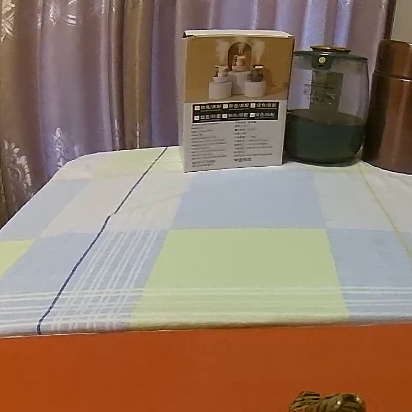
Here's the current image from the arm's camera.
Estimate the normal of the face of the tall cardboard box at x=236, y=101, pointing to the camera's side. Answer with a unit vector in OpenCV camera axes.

(0.12, 0.36, -0.92)

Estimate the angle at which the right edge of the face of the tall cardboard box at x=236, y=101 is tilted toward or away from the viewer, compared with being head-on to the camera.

Away by 10°.

